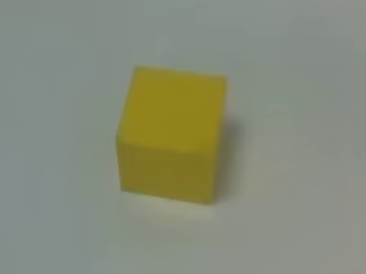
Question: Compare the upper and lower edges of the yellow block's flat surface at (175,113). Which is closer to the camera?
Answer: Lower.

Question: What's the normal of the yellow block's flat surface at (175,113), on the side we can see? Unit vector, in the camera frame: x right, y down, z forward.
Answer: (0.01, -0.53, -0.85)

